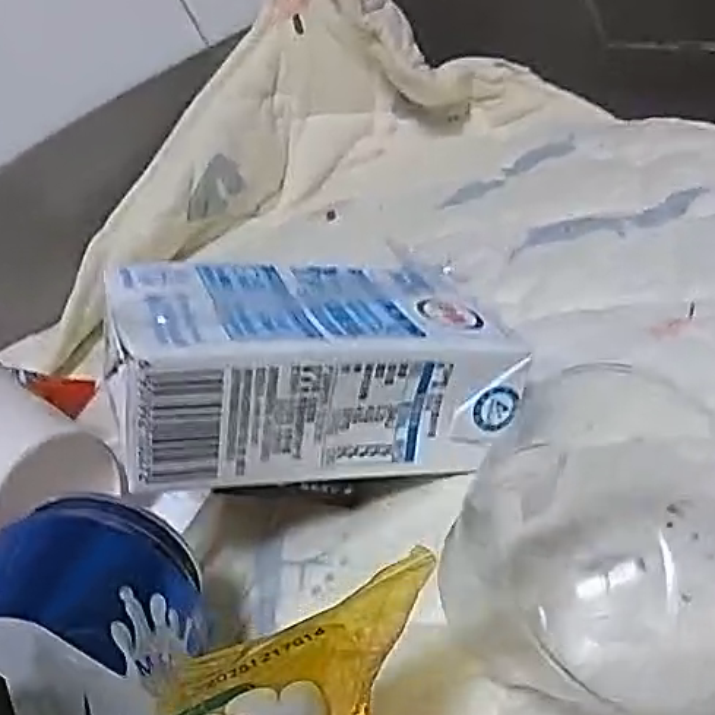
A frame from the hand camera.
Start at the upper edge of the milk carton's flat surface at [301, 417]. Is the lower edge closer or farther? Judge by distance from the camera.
farther
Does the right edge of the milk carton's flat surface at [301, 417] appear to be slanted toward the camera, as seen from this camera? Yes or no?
no
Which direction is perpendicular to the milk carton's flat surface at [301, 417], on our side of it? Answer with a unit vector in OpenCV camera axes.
x=0.35, y=0.46, z=-0.82
